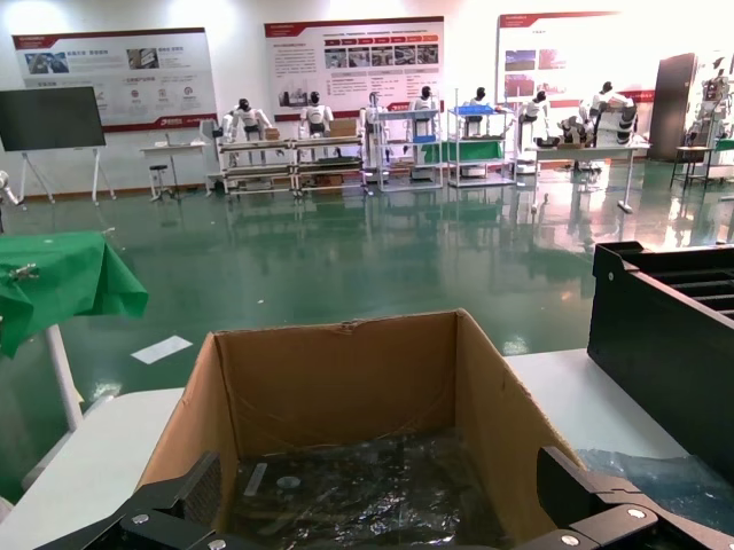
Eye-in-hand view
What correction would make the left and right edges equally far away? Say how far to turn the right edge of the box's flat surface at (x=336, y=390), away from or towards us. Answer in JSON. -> {"turn": "towards", "degrees": 3}
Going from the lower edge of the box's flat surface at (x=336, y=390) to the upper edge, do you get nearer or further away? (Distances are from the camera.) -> Nearer
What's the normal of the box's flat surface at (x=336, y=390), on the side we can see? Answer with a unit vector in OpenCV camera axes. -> [0.11, 0.32, -0.94]
